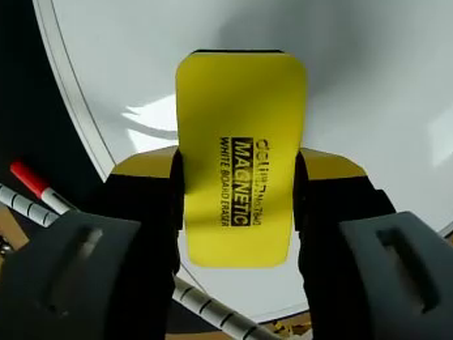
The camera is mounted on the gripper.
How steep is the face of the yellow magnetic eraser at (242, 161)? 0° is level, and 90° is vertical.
2 degrees.

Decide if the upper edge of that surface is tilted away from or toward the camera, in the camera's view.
Toward.

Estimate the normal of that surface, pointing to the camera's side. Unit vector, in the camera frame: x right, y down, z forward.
[-0.05, 0.44, -0.90]

